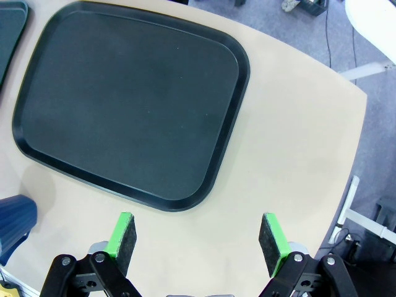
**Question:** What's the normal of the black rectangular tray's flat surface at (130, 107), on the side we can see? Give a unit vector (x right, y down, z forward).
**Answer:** x=0.07, y=0.06, z=-1.00

